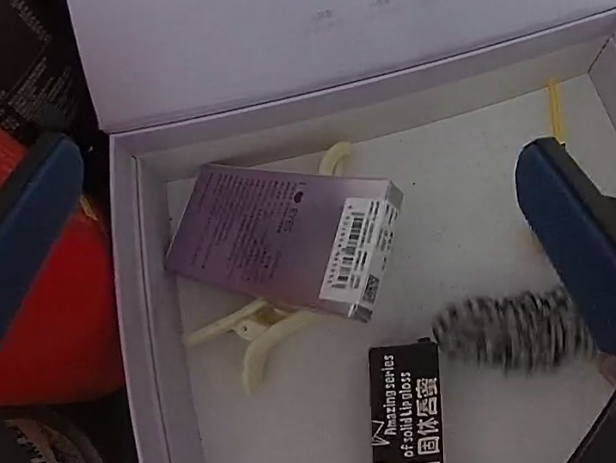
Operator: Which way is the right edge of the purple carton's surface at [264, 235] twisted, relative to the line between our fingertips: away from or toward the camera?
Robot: toward the camera
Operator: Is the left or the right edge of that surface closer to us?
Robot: the right edge
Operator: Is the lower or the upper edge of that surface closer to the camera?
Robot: the lower edge
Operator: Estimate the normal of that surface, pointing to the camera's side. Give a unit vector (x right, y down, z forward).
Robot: x=-0.50, y=-0.29, z=-0.82
